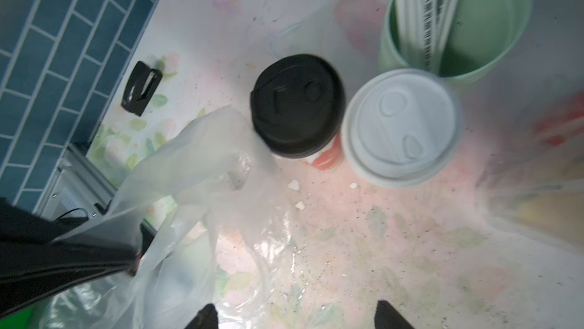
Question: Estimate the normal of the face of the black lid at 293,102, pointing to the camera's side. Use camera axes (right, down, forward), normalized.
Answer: x=-0.19, y=-0.12, z=-0.97

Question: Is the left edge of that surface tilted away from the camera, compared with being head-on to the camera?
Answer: yes

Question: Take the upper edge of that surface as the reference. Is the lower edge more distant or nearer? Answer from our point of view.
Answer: nearer

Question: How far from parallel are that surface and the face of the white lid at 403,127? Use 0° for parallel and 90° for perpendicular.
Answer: 4°

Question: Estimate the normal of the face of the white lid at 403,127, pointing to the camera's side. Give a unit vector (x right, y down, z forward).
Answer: x=-0.24, y=-0.17, z=-0.96

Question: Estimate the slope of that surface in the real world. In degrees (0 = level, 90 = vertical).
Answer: 1°

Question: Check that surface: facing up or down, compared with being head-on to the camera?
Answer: up

